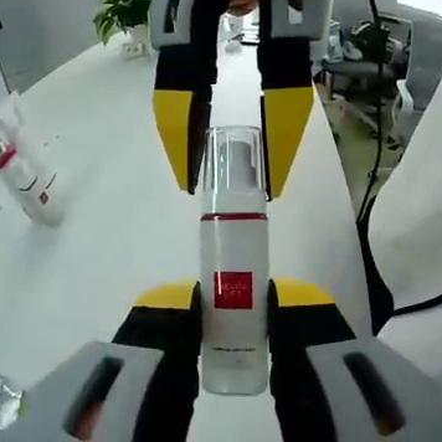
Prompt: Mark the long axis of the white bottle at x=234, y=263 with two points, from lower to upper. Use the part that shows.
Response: x=233, y=395 and x=234, y=128

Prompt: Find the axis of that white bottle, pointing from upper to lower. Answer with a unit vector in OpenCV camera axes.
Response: x=-0.02, y=0.98, z=-0.18

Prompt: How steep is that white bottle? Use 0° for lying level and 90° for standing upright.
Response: 26°

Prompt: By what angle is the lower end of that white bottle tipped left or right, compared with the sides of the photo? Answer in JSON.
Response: {"direction": "none", "degrees": 0}

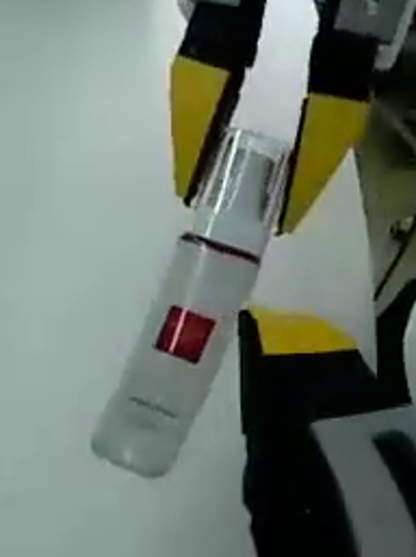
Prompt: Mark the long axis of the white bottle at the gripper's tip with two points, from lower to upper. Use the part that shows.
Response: x=125, y=468 and x=257, y=133

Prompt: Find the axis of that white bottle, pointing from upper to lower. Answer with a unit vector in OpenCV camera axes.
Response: x=-0.33, y=0.94, z=-0.13

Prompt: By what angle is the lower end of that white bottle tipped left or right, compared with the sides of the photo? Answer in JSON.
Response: {"direction": "left", "degrees": 21}

